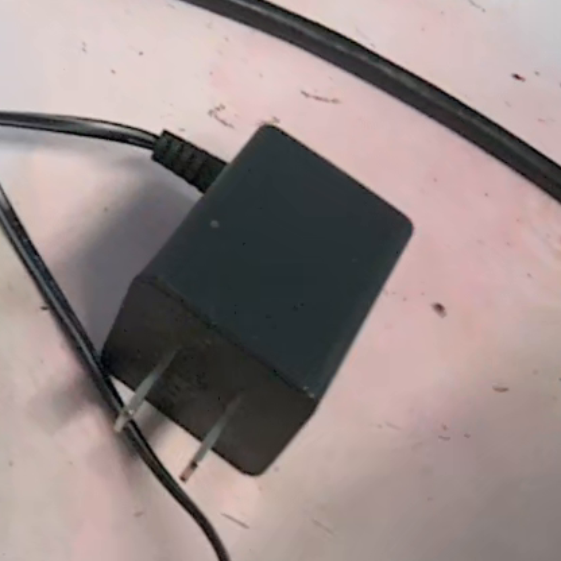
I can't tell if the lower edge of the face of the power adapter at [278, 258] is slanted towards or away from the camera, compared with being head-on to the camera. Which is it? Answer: towards
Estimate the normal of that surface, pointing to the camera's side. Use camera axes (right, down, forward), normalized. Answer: (0.37, -0.61, -0.70)
